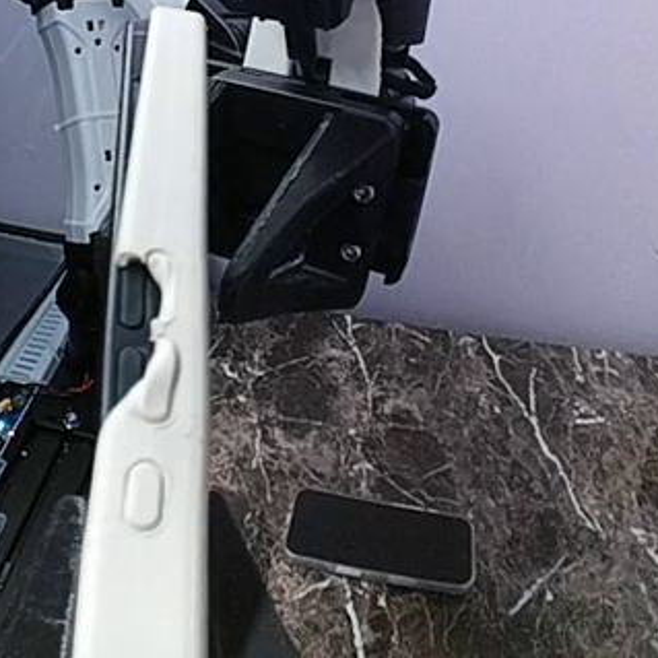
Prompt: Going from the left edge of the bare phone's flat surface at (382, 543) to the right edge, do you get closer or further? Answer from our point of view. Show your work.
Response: Normal (right, down, forward): x=0.19, y=-0.79, z=-0.59
Result: further

